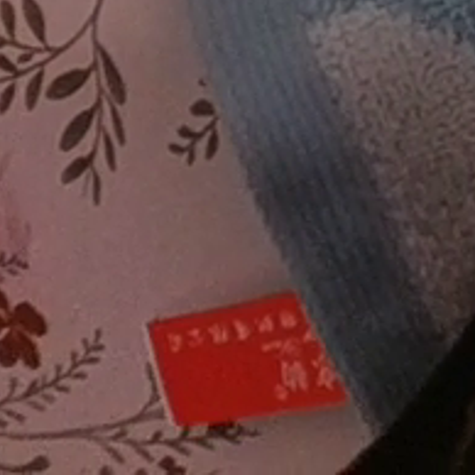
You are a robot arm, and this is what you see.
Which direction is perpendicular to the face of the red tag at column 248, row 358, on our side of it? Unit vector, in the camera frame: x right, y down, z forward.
[-0.48, 0.15, -0.86]
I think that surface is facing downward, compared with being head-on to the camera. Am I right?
yes
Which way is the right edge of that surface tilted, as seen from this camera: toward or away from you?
toward
